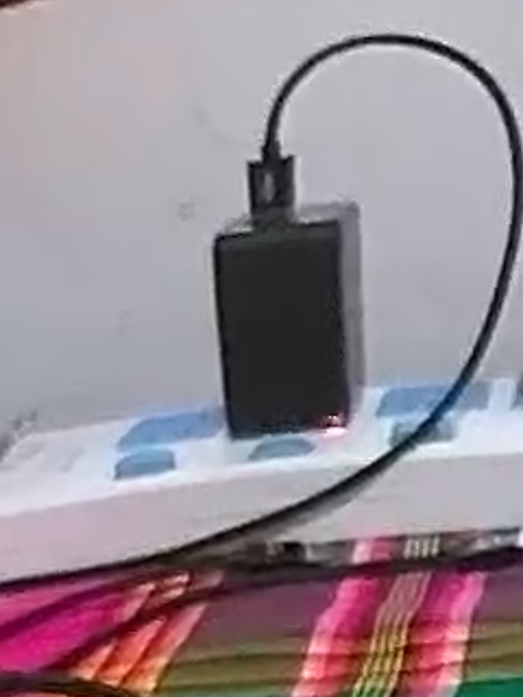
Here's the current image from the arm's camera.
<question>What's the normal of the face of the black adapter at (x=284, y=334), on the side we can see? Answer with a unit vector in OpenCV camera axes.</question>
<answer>(-0.14, 0.26, -0.96)</answer>
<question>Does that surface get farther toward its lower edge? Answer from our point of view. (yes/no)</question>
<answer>Yes.</answer>
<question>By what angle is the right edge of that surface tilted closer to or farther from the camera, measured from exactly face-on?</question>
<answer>Closer to the camera by 8 degrees.</answer>
